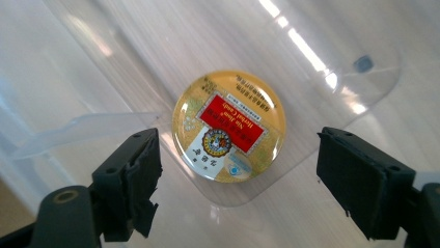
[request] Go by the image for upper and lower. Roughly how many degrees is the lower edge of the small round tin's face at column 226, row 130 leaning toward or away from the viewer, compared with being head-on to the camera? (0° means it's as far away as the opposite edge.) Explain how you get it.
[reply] Normal (right, down, forward): (-0.07, 0.08, -0.99)
Result: 6 degrees away
